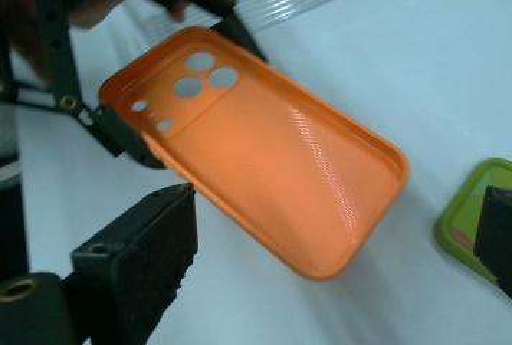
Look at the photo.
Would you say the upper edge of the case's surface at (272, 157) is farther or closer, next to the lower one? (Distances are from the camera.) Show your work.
Normal (right, down, forward): (-0.16, -0.42, -0.89)
Result: farther
